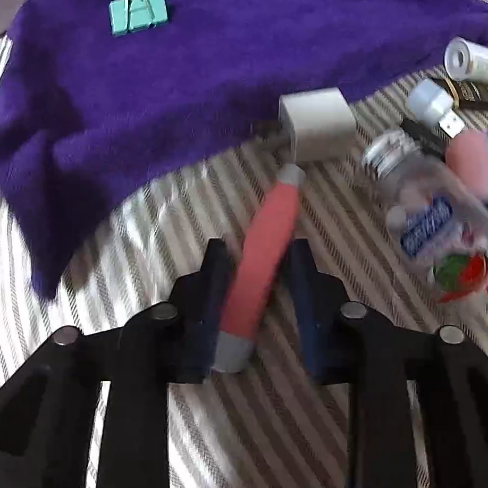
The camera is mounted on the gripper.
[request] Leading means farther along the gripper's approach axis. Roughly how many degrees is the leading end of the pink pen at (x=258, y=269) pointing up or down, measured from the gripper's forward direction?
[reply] 43 degrees up
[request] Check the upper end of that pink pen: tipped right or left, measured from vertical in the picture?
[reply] right
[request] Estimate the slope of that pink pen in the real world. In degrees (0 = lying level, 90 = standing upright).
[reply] 2 degrees
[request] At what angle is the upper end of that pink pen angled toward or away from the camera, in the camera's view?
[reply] 15 degrees away
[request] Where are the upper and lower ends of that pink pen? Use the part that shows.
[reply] (x=291, y=164) and (x=223, y=372)
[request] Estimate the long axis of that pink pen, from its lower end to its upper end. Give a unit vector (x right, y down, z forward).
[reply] x=0.32, y=-0.90, z=0.29
